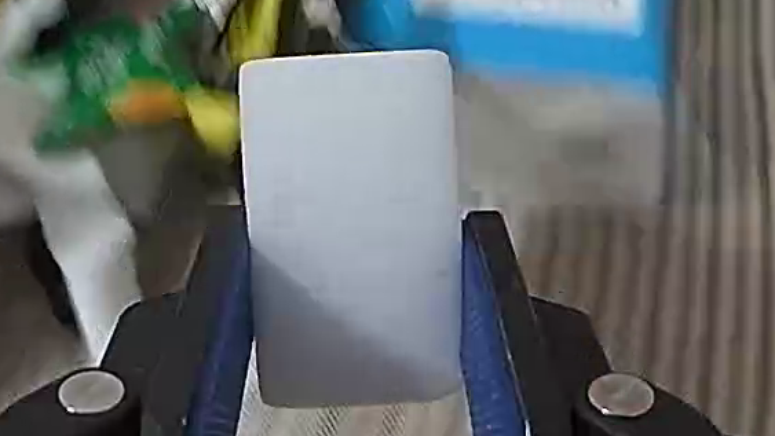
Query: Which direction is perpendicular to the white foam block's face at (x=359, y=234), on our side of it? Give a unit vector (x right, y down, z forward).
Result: [0.01, 0.19, -0.98]
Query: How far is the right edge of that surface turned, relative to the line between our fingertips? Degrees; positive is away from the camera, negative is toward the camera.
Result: -2
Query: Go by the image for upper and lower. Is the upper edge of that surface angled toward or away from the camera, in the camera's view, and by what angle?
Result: 12 degrees toward the camera
